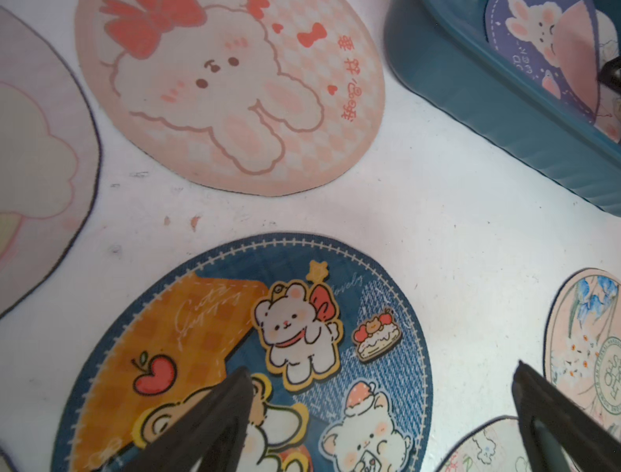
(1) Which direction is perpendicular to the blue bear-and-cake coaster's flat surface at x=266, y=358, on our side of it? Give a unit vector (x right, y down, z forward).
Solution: [0.14, -0.19, -0.97]
